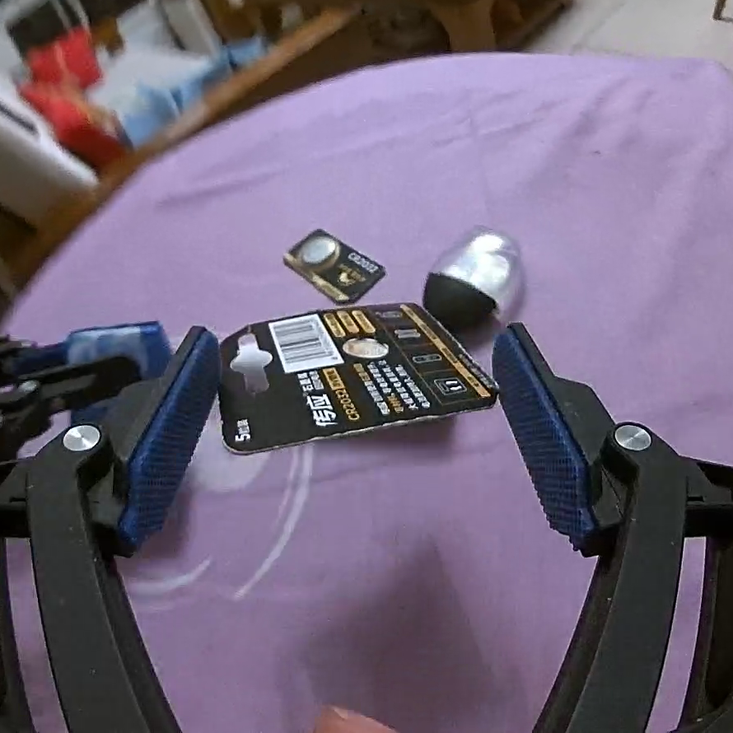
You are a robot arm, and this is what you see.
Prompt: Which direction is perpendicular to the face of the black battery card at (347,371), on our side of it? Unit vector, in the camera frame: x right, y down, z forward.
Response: (0.01, -0.75, -0.67)

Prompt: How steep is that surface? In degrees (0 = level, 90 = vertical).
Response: 26 degrees

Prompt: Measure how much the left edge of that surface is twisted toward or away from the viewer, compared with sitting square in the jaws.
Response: 1 degree away

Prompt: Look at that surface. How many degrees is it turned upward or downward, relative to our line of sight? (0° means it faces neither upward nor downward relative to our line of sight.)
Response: 48 degrees up

